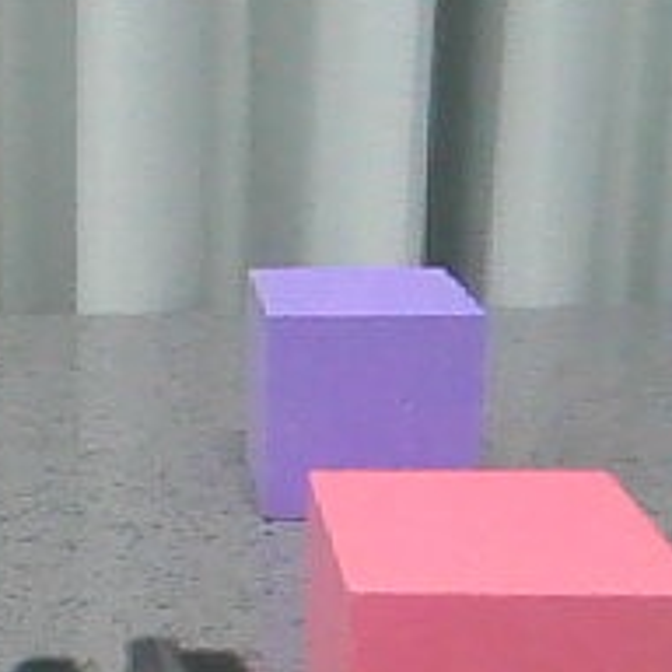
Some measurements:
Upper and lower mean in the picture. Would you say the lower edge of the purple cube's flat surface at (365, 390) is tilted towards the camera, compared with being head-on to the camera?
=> no
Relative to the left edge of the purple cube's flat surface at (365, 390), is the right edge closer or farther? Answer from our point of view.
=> farther
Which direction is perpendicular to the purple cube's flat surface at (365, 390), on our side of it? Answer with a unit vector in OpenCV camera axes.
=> x=0.14, y=0.30, z=-0.94
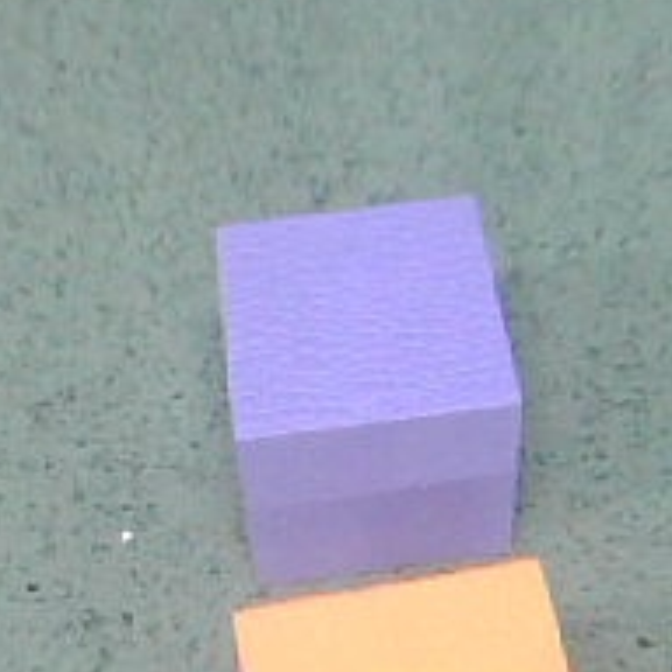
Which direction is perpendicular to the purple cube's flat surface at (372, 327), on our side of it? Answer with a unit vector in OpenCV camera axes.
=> x=-0.02, y=-0.63, z=-0.77
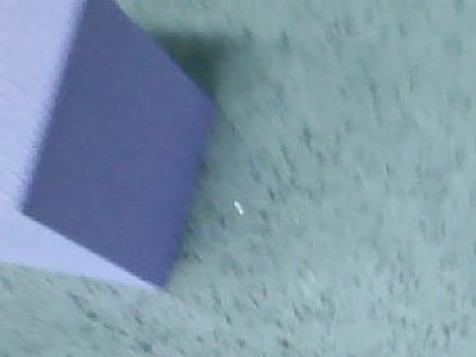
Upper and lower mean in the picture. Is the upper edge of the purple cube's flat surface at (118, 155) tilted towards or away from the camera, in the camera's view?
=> towards the camera
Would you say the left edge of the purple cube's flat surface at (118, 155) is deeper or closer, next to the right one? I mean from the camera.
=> closer
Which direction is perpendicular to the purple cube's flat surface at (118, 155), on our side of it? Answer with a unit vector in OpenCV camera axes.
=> x=0.86, y=0.12, z=-0.50
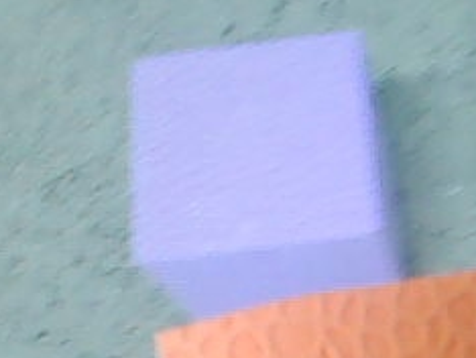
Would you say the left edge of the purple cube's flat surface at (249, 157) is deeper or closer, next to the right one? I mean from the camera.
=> deeper
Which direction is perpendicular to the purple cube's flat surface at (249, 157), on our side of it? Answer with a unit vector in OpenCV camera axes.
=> x=-0.25, y=-0.50, z=-0.83
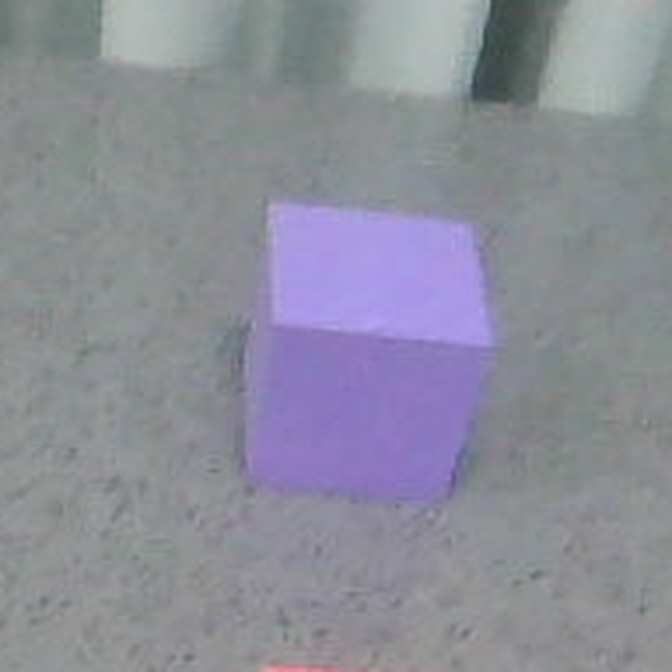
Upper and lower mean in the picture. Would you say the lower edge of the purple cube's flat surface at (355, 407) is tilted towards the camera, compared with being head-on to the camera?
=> no
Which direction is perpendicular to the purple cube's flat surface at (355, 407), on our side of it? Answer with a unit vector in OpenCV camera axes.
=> x=0.02, y=0.61, z=-0.79
